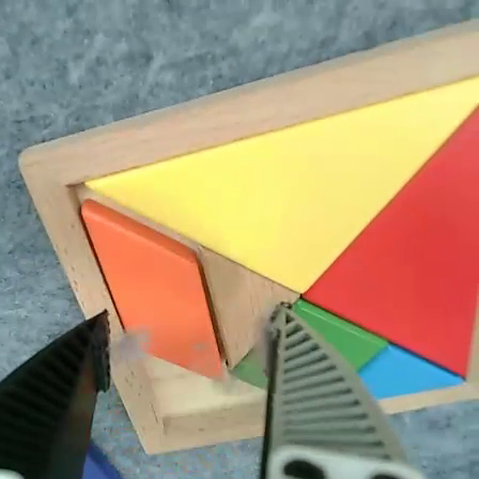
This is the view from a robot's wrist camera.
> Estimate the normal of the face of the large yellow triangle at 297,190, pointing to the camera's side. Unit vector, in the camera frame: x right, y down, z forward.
x=0.18, y=0.50, z=-0.85
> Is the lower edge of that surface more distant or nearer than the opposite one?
More distant
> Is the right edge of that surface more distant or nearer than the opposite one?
More distant
